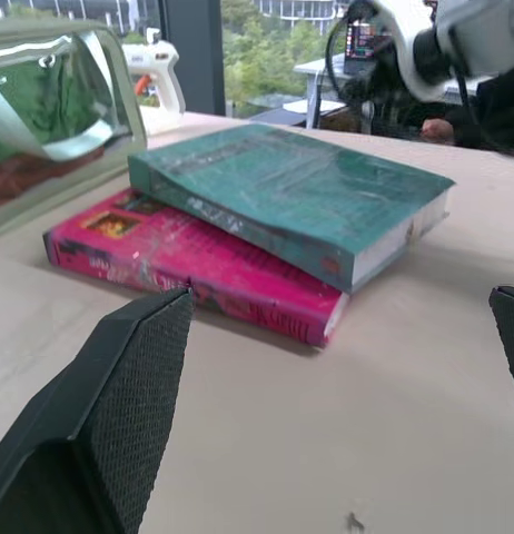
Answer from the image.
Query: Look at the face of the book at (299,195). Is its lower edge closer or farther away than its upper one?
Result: Closer.
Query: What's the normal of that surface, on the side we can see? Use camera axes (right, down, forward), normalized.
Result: [-0.02, -0.84, -0.54]
